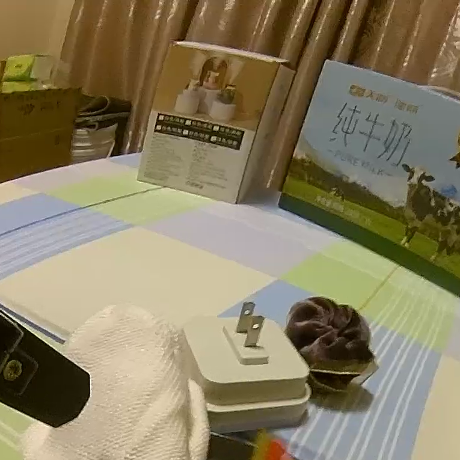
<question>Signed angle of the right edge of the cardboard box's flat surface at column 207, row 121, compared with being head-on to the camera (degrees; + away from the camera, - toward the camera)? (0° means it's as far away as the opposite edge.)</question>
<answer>-19</answer>
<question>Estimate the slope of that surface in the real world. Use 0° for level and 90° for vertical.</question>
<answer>90°</answer>
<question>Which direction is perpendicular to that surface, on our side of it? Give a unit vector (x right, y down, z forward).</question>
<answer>[-0.27, 0.26, -0.93]</answer>
